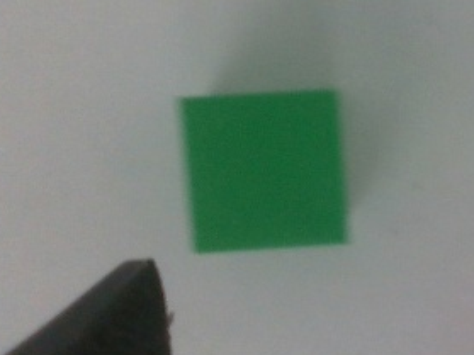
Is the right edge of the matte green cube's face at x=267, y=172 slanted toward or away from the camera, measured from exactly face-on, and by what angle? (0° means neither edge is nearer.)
Away by 4°
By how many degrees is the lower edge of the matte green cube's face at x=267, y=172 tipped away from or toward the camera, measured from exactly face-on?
Away by 2°
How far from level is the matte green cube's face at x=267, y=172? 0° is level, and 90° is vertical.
11°
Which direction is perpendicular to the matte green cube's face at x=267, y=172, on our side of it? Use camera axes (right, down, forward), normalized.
x=0.03, y=0.05, z=-1.00
